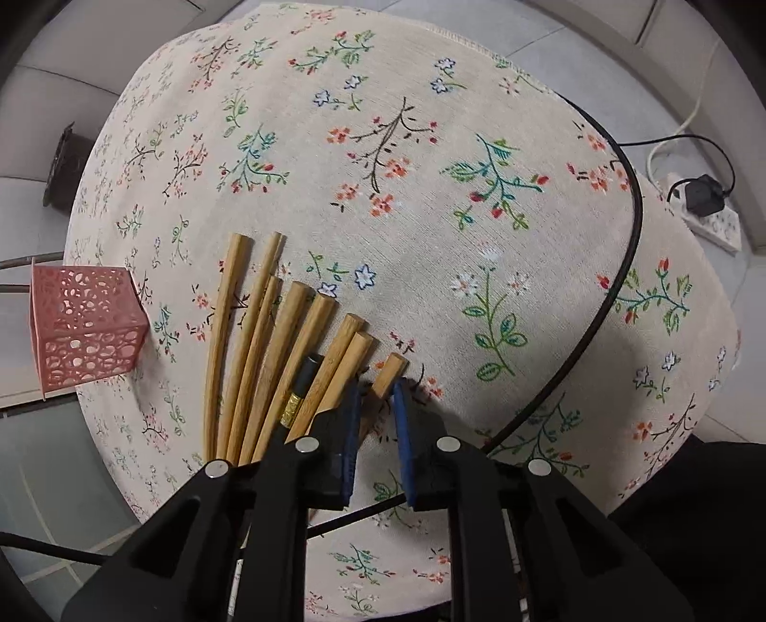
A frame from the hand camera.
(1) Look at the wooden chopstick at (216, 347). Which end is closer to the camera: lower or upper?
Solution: Upper
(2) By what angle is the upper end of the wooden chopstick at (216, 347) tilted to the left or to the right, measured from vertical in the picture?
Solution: 8 degrees right
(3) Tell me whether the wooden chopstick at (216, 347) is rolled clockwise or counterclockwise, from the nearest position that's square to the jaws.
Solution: CW
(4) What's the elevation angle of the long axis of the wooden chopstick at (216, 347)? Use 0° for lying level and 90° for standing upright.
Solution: 0 degrees
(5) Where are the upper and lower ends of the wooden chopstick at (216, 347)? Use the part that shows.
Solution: (240, 234) and (209, 461)
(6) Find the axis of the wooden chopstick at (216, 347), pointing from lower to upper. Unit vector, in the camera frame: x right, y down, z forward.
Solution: [0.30, -0.95, -0.13]
